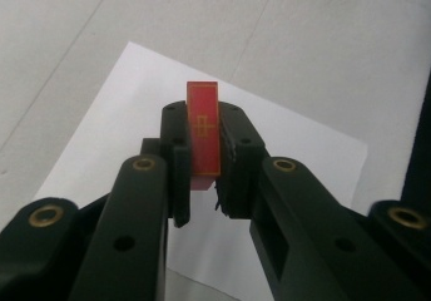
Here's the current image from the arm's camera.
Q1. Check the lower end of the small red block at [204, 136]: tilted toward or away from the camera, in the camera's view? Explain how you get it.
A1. Ends: lower [208, 189]; upper [200, 81]
Axis, upper to lower (right, down, forward): [0.07, 0.98, -0.21]
Result: Toward.

